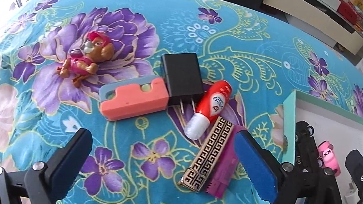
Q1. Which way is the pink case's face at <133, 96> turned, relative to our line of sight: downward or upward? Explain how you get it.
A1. Normal (right, down, forward): x=0.12, y=-0.50, z=-0.86
Result: up

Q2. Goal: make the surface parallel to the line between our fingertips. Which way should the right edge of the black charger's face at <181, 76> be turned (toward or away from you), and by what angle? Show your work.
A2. Normal (right, down, forward): x=0.16, y=-0.32, z=-0.94
Line between the fingertips: x=0.99, y=0.00, z=0.13
Result: turn it 2 degrees toward me

